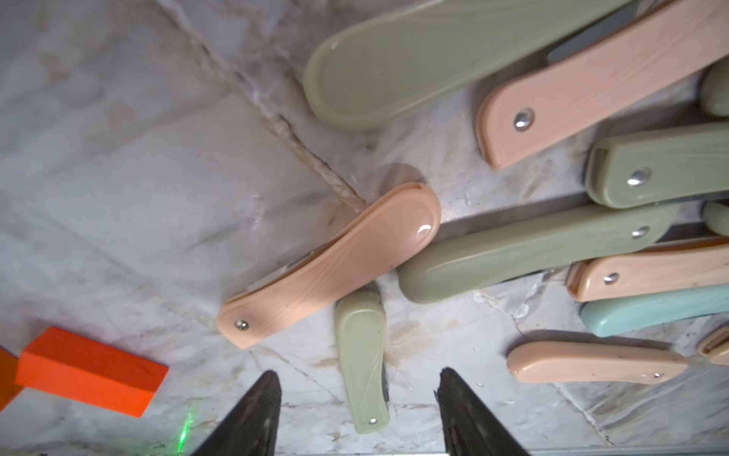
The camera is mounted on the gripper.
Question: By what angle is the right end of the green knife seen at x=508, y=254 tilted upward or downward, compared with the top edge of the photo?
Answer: 14 degrees up.

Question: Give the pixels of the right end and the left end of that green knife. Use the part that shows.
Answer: x=681, y=210 and x=399, y=283

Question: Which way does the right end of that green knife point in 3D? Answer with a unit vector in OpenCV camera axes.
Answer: x=0.97, y=-0.25, z=-0.04

